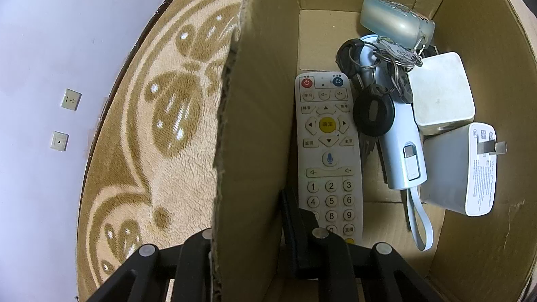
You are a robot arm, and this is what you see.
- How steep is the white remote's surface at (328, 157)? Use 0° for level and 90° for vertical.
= 7 degrees
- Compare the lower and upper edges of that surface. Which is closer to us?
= Lower
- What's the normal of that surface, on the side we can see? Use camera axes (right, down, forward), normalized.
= x=-0.18, y=-0.20, z=-0.96
